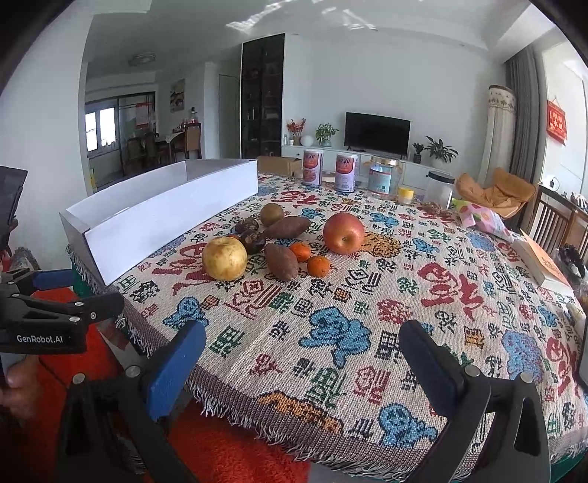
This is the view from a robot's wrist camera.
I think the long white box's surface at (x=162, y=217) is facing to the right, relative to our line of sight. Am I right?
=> Yes.
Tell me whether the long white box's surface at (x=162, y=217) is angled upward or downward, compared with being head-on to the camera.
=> Down.
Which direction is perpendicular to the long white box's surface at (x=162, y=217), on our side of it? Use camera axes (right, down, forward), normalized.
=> x=0.91, y=0.22, z=-0.35
